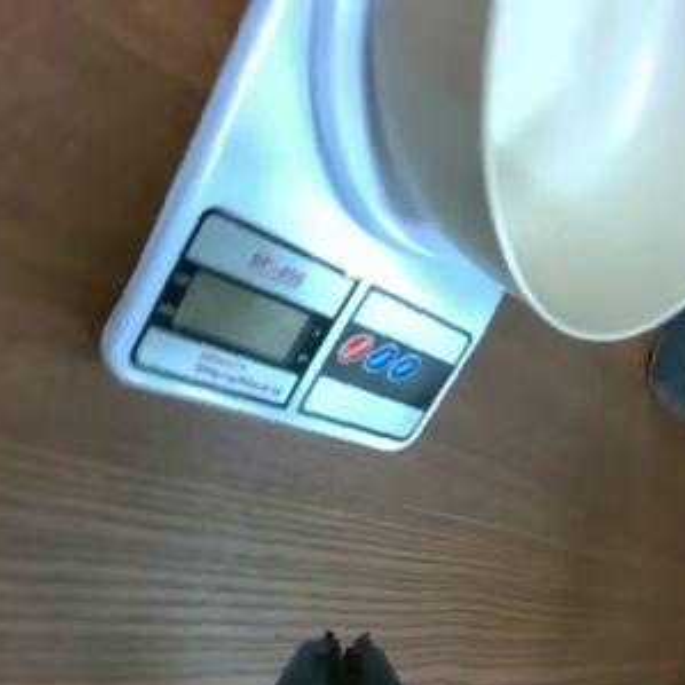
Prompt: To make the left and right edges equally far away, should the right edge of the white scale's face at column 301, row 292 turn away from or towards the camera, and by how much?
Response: turn it towards the camera by 33 degrees

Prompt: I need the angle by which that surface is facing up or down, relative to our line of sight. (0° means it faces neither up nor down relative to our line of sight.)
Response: down by 27 degrees

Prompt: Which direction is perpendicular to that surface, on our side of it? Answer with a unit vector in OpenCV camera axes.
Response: (0.54, 0.44, -0.72)

